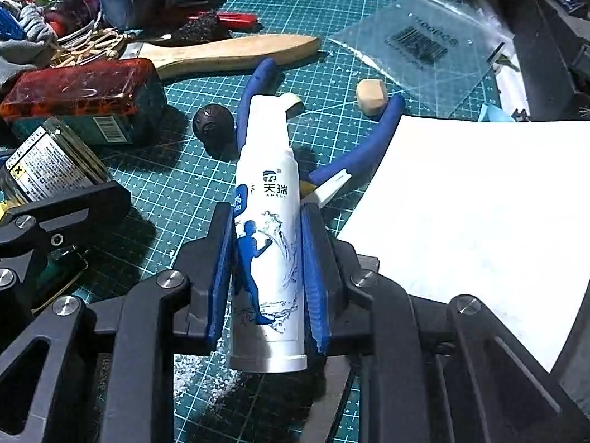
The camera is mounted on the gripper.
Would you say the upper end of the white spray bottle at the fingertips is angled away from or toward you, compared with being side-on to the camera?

away

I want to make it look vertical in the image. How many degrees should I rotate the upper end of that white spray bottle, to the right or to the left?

0 degrees

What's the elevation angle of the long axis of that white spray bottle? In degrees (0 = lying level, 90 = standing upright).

2 degrees

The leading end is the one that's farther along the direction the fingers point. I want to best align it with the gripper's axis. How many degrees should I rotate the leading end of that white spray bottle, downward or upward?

turn it down by 38 degrees

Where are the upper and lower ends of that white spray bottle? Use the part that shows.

(x=268, y=95) and (x=268, y=372)

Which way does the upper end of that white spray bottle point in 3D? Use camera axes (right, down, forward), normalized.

x=-0.04, y=-0.93, z=0.37

